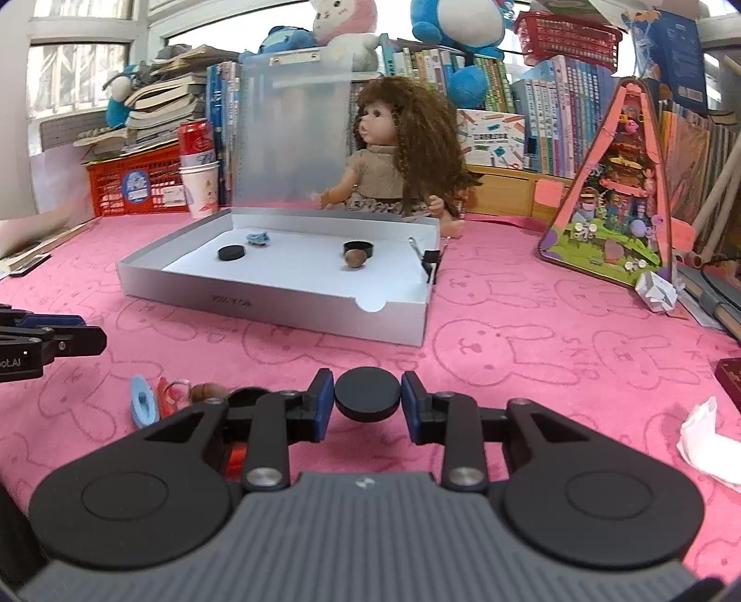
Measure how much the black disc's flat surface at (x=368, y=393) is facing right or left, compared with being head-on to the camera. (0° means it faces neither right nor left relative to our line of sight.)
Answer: Left by 3°
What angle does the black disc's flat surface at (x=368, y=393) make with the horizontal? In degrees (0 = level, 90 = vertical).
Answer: 7°
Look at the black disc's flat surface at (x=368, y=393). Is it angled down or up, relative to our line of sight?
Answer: Up
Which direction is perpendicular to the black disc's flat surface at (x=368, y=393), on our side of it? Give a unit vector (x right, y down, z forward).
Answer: x=-0.03, y=-0.81, z=-0.58
